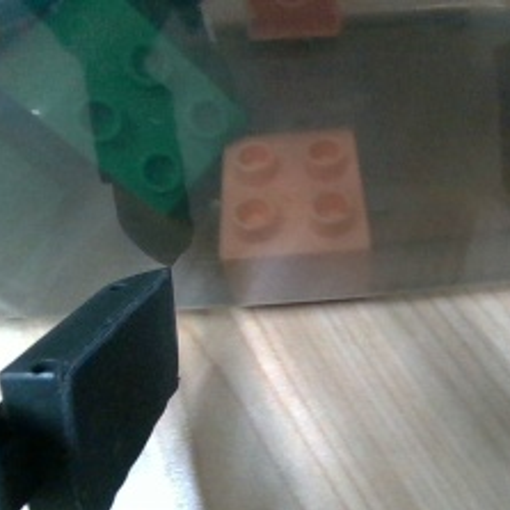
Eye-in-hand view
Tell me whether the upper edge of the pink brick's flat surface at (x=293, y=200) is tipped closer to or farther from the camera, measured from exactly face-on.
closer
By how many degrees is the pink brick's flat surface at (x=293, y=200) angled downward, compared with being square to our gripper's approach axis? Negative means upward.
40
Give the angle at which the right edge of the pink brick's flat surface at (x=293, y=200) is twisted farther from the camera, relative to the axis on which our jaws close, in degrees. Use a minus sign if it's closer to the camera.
4
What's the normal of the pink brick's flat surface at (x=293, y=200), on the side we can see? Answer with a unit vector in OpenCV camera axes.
x=-0.01, y=0.82, z=-0.57
